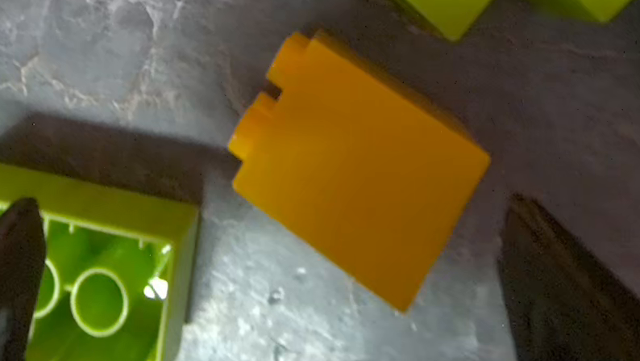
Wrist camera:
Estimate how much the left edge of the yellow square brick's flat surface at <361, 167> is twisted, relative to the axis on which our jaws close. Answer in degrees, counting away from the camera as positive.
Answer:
9
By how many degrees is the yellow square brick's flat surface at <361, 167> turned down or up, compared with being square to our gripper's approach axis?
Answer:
Up by 34°.
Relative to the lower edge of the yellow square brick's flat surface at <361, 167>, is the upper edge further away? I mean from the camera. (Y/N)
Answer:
N
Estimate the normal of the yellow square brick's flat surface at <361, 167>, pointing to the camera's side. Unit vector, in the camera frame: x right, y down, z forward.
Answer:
x=-0.05, y=0.29, z=-0.96
